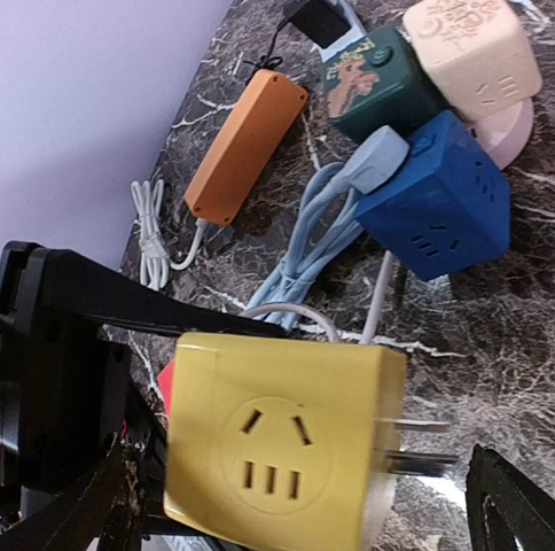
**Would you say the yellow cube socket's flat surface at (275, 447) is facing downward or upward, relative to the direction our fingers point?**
Up

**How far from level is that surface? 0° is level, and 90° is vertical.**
21 degrees

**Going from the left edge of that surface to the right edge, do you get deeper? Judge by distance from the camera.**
Nope

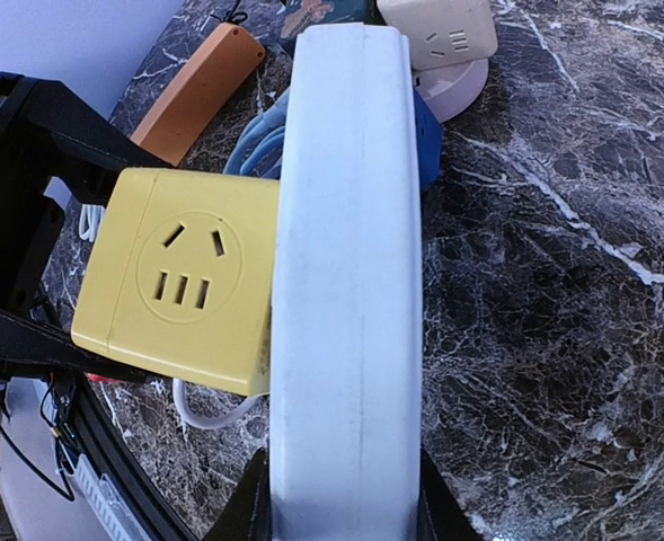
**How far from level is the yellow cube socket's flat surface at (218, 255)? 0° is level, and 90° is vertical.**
27 degrees

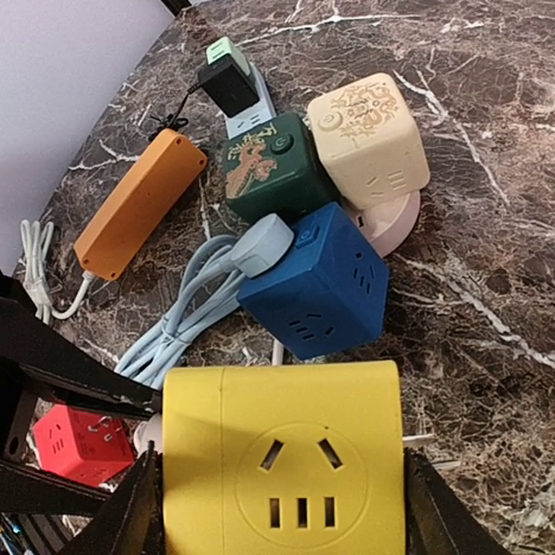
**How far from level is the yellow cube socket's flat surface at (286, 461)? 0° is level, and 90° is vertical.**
21 degrees

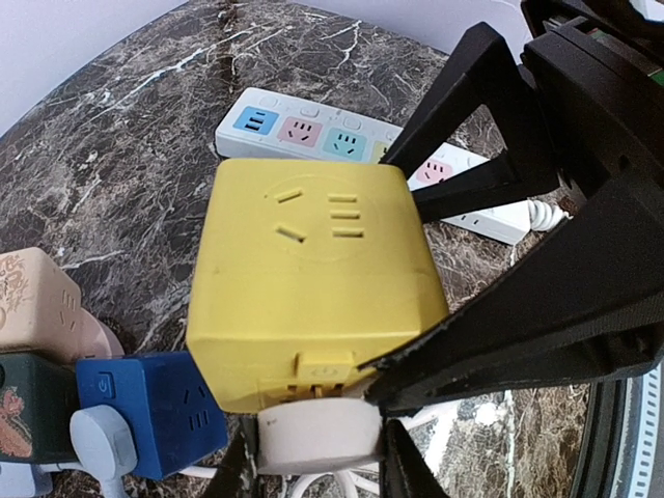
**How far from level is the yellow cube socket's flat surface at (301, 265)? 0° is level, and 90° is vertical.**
10 degrees

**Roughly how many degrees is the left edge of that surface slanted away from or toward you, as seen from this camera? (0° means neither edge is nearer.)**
Toward by 5 degrees

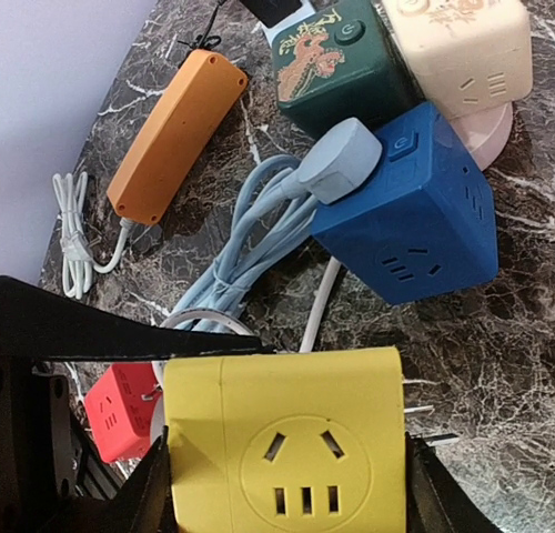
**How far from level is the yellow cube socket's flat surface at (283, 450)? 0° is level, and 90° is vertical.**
27 degrees

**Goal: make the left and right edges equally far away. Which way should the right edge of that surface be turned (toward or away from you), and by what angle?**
Turn it away from me by 7 degrees

